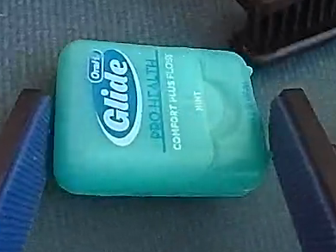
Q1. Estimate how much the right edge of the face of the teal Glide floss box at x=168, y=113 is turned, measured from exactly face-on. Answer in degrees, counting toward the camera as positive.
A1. -14

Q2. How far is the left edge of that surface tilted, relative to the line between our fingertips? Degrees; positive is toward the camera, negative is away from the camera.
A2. 11

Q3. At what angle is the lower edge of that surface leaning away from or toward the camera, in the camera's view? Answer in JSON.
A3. {"direction": "toward", "degrees": 19}

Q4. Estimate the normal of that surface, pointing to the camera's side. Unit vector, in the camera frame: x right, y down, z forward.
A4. x=0.22, y=-0.29, z=-0.93

